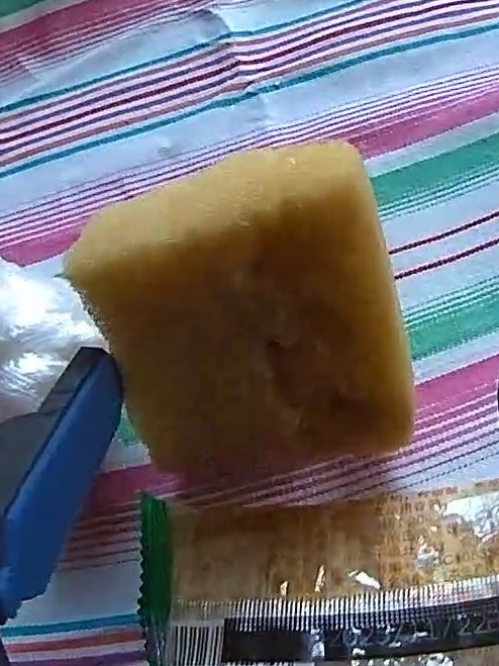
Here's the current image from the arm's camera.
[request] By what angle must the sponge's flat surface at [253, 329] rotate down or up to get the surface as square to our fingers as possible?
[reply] turn it up by 7 deg
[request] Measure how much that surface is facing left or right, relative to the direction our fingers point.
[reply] right by 5 deg
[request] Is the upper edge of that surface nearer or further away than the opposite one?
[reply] nearer
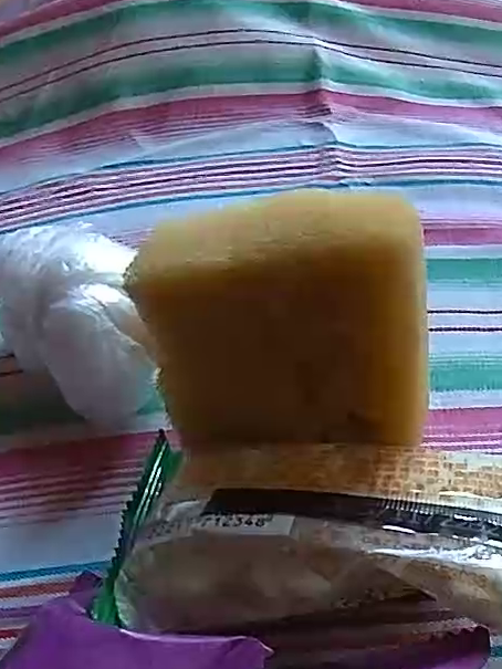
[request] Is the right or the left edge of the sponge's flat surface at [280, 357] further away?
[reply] the left edge
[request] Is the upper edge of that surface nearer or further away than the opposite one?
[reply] nearer
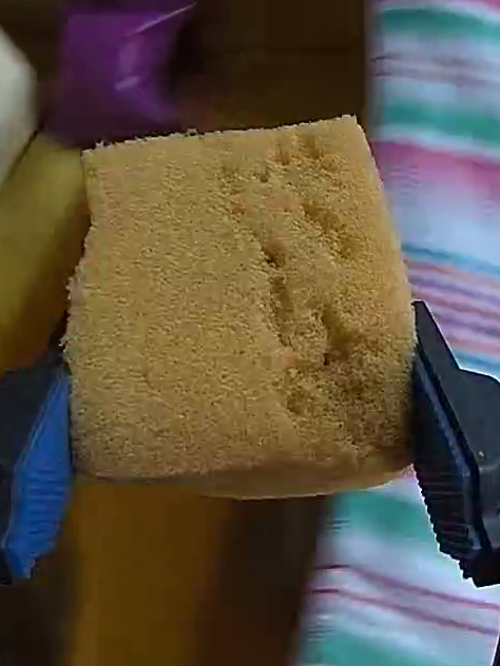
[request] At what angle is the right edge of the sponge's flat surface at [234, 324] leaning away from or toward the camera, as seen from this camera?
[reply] toward the camera by 2 deg
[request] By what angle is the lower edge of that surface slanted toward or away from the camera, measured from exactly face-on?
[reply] toward the camera by 17 deg
